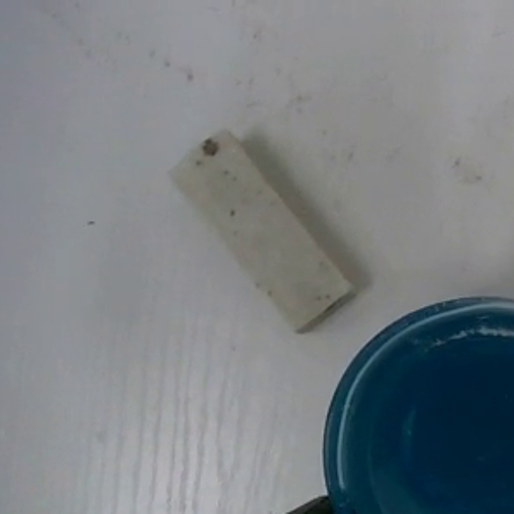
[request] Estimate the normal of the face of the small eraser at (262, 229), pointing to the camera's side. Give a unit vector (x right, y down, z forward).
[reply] x=-0.31, y=-0.12, z=-0.94
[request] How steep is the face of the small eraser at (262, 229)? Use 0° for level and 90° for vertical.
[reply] 2 degrees
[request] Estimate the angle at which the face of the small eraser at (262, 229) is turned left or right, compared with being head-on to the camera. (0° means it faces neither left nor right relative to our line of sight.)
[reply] 18 degrees left
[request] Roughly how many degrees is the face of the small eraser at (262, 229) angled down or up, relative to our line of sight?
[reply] 9 degrees up
